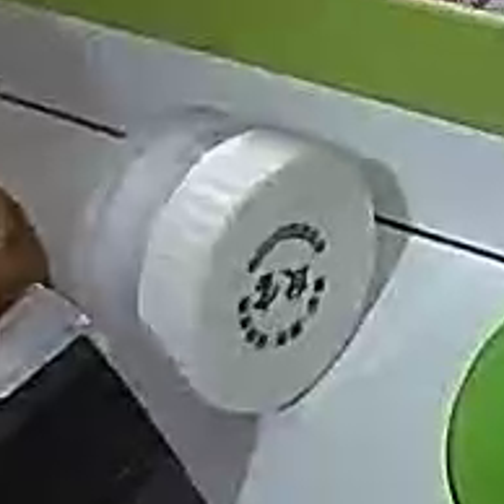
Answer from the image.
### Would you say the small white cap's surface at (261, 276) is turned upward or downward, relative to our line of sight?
downward

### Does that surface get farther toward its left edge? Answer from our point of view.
no

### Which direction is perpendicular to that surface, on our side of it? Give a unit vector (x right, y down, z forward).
x=0.69, y=0.31, z=-0.65

